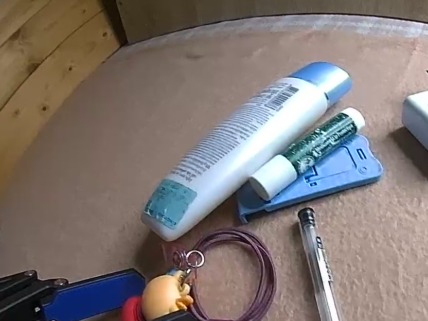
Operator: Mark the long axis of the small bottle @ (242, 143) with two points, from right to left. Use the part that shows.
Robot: (342, 66) and (155, 233)
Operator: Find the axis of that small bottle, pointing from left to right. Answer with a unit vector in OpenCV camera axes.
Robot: (0.70, -0.65, 0.30)
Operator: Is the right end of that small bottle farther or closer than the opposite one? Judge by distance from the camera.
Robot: Farther.
